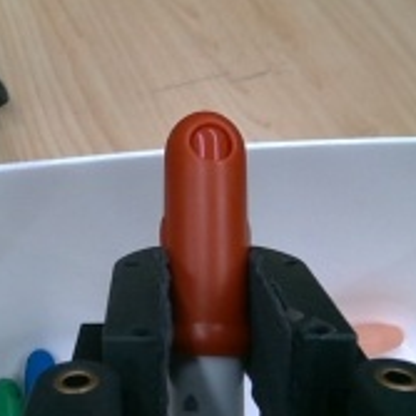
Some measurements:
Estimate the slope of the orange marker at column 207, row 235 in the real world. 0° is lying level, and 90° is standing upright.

17°.

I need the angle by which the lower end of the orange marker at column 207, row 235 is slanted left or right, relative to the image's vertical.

Right by 2°.

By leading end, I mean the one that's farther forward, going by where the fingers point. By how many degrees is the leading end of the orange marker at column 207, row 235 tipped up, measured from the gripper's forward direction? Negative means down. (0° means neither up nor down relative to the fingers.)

60

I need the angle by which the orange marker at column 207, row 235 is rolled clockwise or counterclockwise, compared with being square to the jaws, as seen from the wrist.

Counterclockwise by 1°.

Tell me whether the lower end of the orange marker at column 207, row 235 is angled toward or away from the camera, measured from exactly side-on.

Toward.

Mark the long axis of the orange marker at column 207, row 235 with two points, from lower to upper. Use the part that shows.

column 210, row 355 and column 202, row 112

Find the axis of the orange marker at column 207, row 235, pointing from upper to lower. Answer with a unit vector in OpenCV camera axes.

[0.04, 0.96, -0.28]

